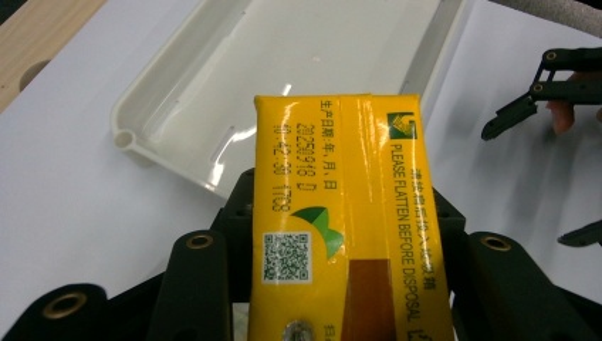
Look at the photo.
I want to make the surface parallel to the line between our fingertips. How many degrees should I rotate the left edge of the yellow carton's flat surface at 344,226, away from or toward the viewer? turn it away from the viewer by 2°
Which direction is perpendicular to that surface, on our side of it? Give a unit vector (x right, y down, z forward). (0.04, -0.27, -0.96)
